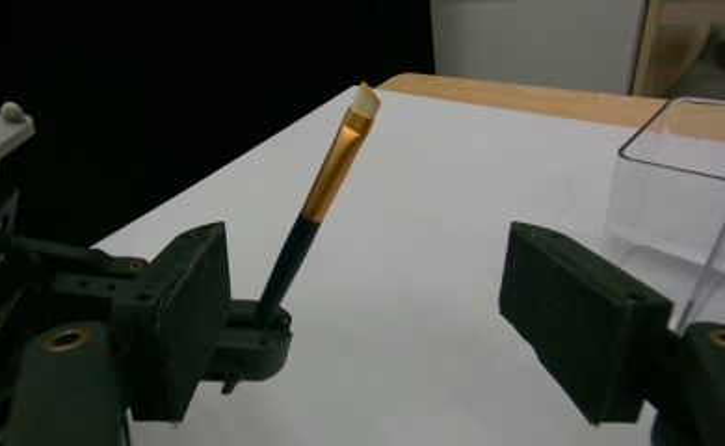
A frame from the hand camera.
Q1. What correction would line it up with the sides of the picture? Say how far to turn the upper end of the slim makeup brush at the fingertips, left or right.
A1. turn it left by 26°

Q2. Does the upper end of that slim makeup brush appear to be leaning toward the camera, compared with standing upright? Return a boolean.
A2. true

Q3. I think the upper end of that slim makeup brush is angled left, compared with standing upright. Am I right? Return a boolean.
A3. false

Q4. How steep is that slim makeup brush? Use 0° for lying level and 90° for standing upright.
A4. 51°

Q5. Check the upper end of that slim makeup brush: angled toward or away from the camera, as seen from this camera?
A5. toward the camera

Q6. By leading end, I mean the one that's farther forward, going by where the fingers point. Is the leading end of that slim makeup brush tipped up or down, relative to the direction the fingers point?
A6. down

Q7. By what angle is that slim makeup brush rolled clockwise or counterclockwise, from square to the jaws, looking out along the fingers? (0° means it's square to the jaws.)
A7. clockwise by 24°

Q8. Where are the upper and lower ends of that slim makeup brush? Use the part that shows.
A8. <373, 87> and <256, 328>

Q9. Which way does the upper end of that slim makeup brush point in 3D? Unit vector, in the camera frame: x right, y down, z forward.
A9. [0.44, -0.76, -0.48]

